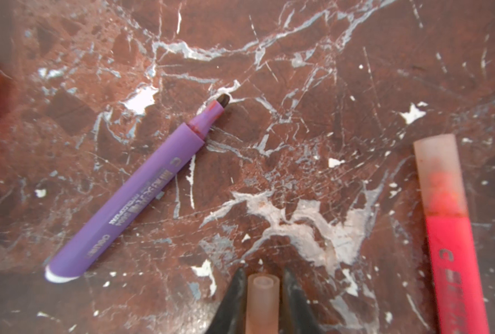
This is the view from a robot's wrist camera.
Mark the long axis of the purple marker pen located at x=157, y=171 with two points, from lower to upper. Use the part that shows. x=53, y=283 and x=227, y=95
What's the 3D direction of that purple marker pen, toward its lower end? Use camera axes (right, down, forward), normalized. (-0.69, 0.73, -0.03)
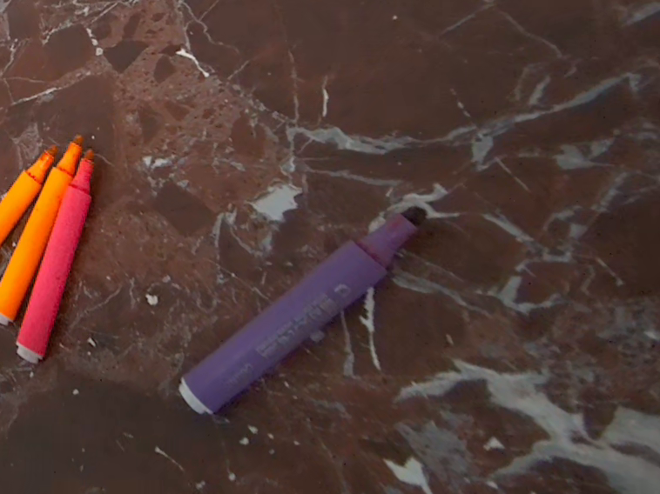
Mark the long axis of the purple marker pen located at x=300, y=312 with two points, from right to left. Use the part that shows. x=424, y=210 and x=187, y=404
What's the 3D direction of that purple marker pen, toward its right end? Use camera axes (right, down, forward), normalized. (0.70, -0.71, -0.06)
